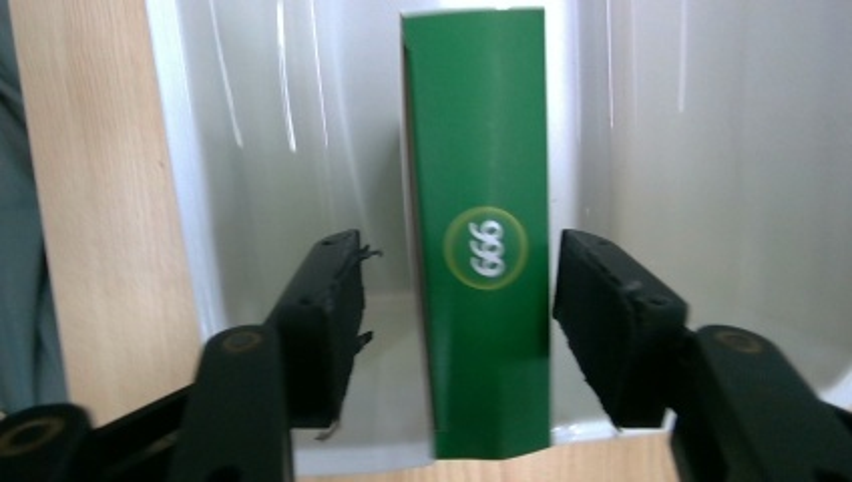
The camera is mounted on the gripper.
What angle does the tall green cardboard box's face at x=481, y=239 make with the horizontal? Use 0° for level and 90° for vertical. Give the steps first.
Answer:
Normal (right, down, forward): [-0.03, 0.19, -0.98]
Up: [0.05, 0.16, -0.99]
Result: 5 degrees.
